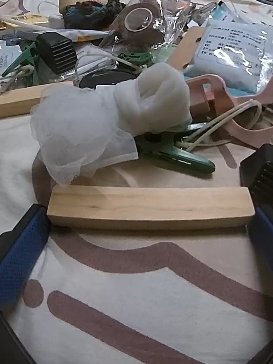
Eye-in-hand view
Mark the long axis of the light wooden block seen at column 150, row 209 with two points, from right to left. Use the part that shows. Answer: column 254, row 205 and column 47, row 204
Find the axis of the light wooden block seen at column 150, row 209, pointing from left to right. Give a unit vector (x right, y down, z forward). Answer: x=1.00, y=0.02, z=-0.01
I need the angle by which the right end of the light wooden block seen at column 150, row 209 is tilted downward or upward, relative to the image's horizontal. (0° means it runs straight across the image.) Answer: 0 degrees
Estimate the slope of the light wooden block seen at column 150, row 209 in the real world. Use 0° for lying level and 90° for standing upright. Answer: 3 degrees
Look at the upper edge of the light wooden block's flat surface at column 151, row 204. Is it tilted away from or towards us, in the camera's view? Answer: Away
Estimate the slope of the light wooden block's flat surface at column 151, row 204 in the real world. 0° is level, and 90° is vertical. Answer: 3 degrees
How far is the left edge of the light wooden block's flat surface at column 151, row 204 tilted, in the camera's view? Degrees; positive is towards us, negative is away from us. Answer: 3
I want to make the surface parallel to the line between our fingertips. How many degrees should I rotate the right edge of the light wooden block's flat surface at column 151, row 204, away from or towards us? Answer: Turn it towards us by 2 degrees
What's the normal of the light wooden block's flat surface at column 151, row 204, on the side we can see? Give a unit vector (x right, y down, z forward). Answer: x=0.00, y=-0.55, z=-0.83
